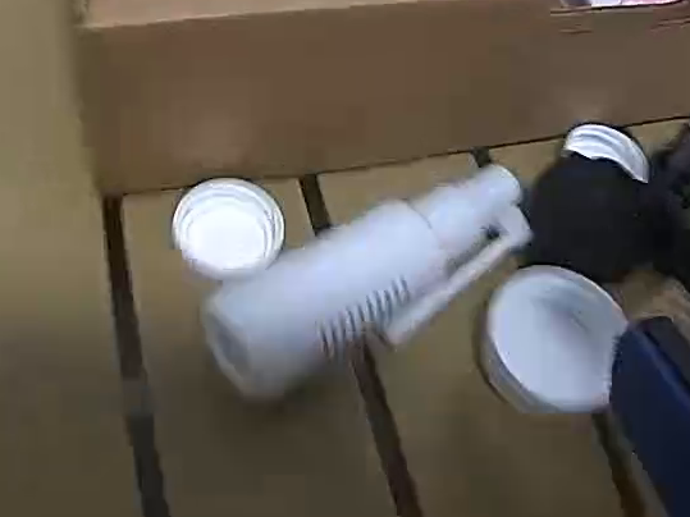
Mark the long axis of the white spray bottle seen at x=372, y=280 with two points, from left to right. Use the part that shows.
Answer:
x=214, y=361 and x=526, y=194
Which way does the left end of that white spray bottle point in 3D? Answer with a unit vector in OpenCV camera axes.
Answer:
(-0.77, 0.39, -0.51)
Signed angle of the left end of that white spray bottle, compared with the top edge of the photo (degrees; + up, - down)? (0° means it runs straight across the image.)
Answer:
-28
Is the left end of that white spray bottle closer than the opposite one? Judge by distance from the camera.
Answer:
yes
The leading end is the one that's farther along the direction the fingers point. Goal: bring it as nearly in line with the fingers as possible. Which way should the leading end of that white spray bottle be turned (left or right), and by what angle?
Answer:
turn it left by 54°
